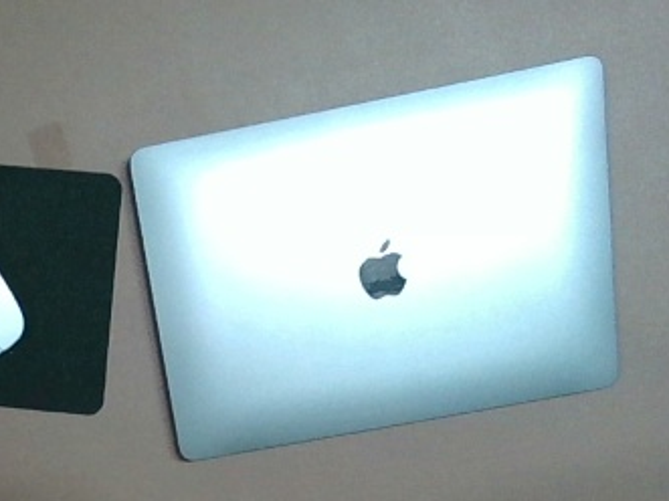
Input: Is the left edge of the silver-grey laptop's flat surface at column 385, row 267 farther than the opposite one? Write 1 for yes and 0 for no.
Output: 0
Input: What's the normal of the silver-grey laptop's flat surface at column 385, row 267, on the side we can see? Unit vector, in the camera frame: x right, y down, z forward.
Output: (0.24, -0.08, -0.97)
